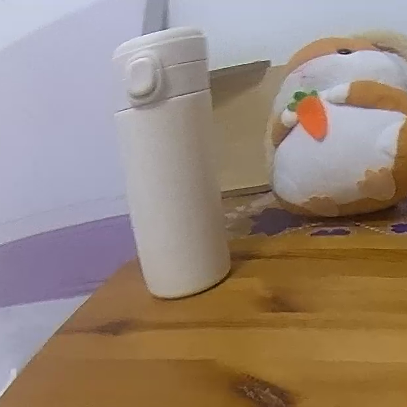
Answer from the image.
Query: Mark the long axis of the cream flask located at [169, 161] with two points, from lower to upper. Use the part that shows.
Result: [193, 294] and [159, 28]
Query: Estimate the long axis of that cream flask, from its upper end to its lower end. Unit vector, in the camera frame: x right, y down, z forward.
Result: x=0.18, y=0.93, z=0.31
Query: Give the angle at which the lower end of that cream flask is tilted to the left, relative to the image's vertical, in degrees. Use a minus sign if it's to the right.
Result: -7
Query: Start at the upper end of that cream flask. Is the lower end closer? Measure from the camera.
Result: no
